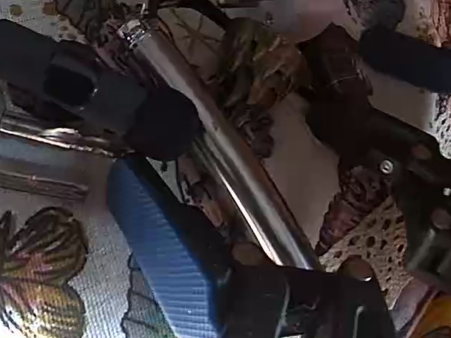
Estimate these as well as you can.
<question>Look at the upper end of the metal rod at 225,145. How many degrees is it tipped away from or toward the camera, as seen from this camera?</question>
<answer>2° away</answer>
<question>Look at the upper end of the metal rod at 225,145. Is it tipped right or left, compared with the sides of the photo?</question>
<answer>Left</answer>
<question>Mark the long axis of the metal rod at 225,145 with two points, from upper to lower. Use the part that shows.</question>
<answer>135,15 and 299,281</answer>
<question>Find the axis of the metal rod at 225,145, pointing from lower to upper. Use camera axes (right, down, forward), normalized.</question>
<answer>x=-0.55, y=-0.83, z=0.00</answer>
